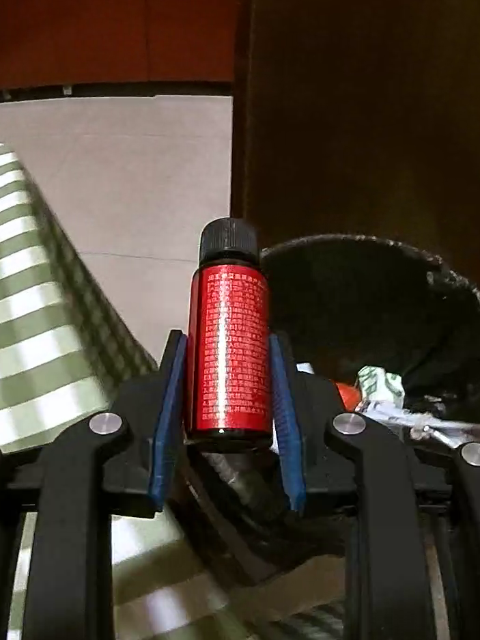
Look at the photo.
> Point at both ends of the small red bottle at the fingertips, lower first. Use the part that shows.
(226, 453) and (227, 217)
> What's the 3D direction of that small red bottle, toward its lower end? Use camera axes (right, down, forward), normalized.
(0.01, 0.88, -0.47)
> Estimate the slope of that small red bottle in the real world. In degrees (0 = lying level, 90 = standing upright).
8°.
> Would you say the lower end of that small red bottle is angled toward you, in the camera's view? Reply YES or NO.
YES
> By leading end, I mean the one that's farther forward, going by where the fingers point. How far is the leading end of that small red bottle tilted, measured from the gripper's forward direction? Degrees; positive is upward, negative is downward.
36
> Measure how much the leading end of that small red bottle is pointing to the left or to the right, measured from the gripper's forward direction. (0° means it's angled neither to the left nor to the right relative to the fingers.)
0°.
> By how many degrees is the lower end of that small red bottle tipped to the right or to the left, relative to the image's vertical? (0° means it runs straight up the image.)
0°.
